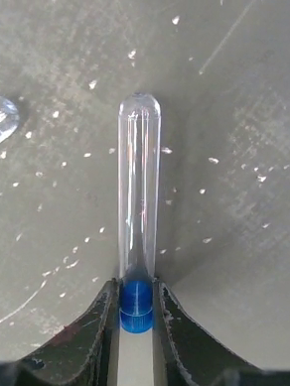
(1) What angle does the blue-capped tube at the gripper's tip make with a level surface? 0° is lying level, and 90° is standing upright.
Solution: 3 degrees.
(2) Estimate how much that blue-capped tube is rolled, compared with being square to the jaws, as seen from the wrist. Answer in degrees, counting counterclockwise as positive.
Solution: 0
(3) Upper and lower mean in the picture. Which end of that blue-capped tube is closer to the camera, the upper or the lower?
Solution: Upper.
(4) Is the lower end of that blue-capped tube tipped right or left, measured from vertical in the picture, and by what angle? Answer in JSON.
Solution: {"direction": "none", "degrees": 0}
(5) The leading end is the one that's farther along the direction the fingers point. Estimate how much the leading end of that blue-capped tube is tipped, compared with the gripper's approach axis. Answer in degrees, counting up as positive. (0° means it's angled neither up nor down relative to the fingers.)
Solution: 64
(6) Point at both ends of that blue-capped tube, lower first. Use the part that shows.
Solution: (136, 332) and (138, 93)
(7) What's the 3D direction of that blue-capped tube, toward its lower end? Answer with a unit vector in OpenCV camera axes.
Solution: [-0.02, 0.95, 0.30]
